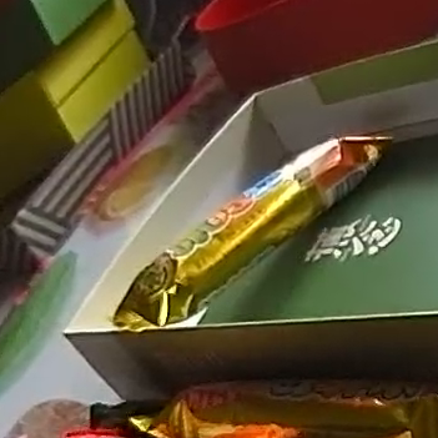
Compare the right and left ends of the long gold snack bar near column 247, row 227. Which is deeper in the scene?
Right.
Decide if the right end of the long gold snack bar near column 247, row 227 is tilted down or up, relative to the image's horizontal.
Up.
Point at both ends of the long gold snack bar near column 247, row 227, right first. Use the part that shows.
column 384, row 134 and column 119, row 329
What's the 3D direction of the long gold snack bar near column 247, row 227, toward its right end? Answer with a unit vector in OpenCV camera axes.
x=0.76, y=-0.49, z=0.43
